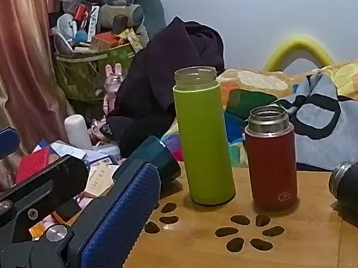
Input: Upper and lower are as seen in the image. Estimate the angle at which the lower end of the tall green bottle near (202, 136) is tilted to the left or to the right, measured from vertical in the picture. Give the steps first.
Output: Ends: lower (214, 204); upper (193, 66)
Result: To the right by 9 deg.
